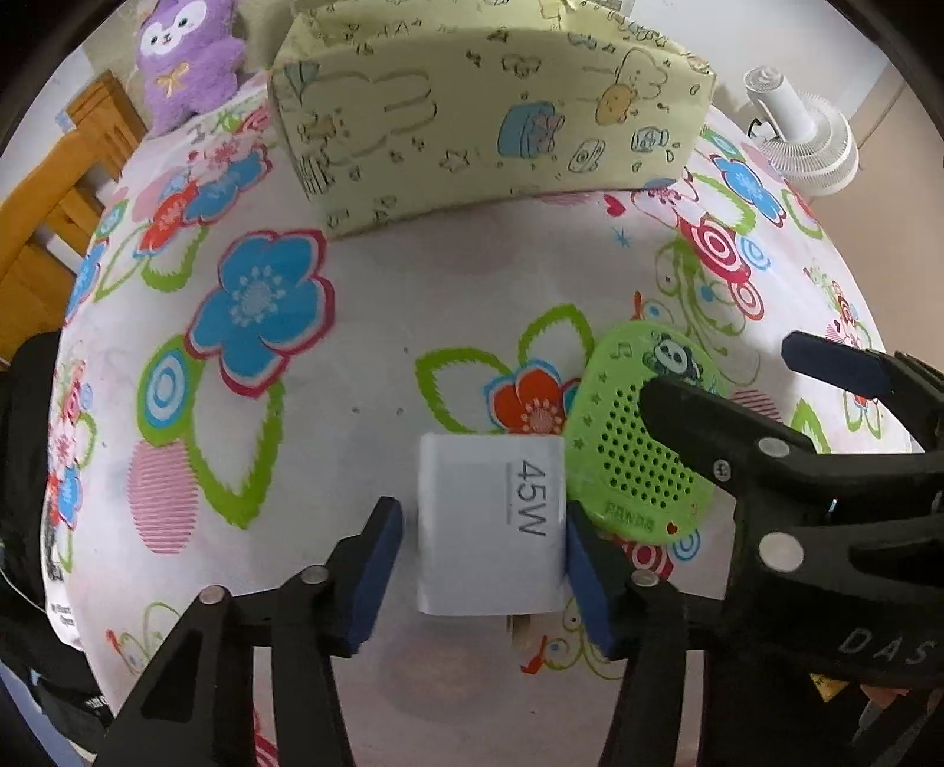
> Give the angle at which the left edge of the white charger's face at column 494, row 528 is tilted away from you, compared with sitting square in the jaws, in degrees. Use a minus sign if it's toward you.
0
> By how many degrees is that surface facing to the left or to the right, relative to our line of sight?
to the right by 4 deg
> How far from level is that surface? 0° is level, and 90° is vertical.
2 deg
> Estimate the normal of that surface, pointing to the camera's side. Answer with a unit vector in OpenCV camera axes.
[0.01, -0.30, -0.95]
